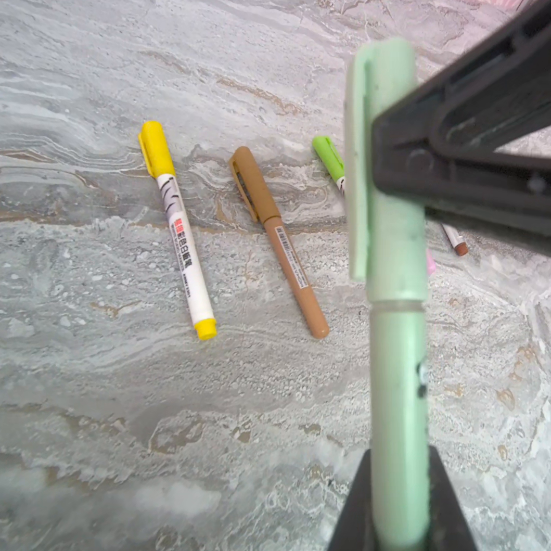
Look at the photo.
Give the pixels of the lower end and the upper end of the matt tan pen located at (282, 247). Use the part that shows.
(324, 337) and (235, 148)
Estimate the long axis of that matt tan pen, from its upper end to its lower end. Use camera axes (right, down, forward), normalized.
x=0.39, y=0.84, z=-0.39
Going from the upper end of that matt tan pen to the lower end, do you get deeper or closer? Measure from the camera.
closer
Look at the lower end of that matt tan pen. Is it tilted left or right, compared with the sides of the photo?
right
